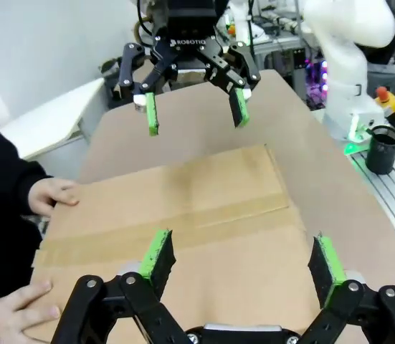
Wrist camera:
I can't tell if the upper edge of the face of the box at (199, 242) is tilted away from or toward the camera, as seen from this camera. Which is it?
Away
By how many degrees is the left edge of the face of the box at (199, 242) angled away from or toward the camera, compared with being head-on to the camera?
Away by 18 deg
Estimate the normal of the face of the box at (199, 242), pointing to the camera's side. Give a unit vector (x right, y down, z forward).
(-0.27, -0.71, -0.65)
